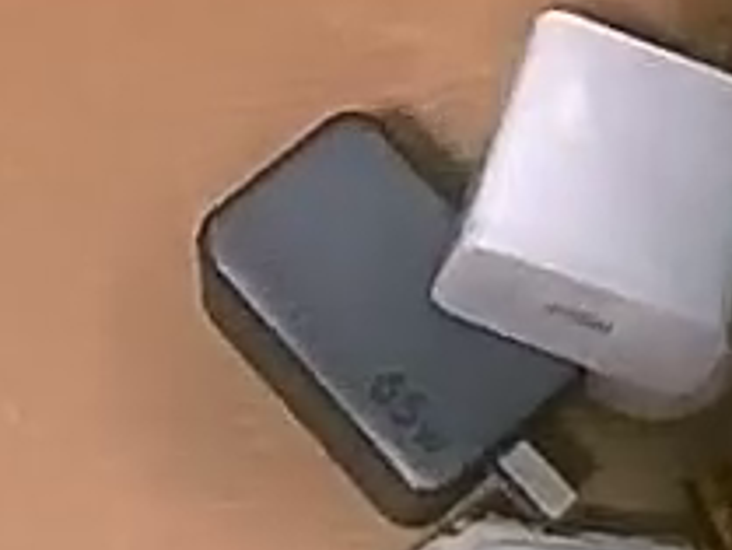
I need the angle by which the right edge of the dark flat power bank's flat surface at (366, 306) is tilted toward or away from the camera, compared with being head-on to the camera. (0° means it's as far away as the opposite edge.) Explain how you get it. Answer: Normal (right, down, forward): [0.04, -0.27, -0.96]
Result: 3° away
